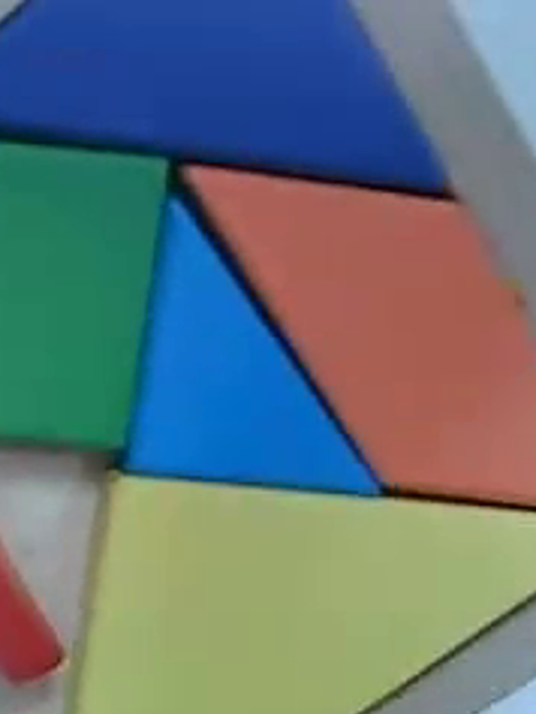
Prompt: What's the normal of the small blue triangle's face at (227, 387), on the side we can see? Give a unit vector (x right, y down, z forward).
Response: x=0.28, y=0.17, z=-0.94

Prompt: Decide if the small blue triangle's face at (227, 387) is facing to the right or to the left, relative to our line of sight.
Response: right

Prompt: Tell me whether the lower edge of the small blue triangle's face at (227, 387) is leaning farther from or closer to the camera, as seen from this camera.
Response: farther

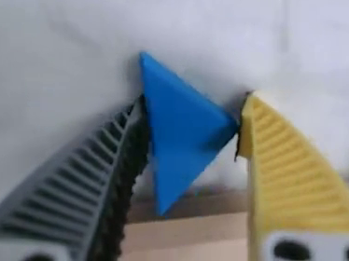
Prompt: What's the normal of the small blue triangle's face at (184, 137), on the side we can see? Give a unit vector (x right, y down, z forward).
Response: x=0.02, y=0.42, z=-0.91

